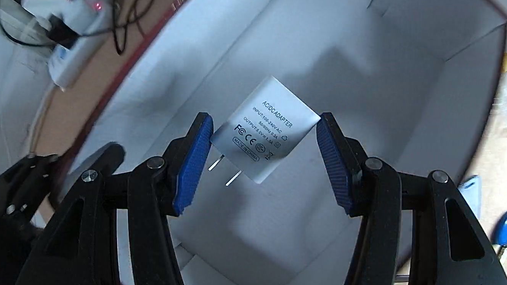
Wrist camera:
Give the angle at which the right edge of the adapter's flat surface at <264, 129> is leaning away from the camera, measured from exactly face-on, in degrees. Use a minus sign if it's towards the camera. -7
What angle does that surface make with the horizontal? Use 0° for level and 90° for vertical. 8 deg.
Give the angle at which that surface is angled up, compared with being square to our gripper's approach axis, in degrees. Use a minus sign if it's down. 26
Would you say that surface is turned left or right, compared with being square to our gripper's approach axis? Left.
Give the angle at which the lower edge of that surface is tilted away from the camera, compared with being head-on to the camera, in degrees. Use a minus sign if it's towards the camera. 7
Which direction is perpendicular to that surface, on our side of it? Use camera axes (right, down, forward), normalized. x=-0.17, y=0.17, z=-0.97
